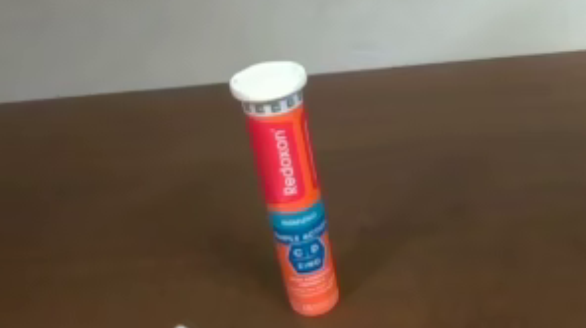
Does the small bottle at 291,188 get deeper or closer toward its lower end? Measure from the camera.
deeper
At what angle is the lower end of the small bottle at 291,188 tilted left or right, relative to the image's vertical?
12 deg right
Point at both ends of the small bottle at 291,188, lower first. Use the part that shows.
319,315 and 263,63
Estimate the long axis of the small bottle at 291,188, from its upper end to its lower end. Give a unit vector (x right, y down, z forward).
x=0.17, y=0.81, z=0.56
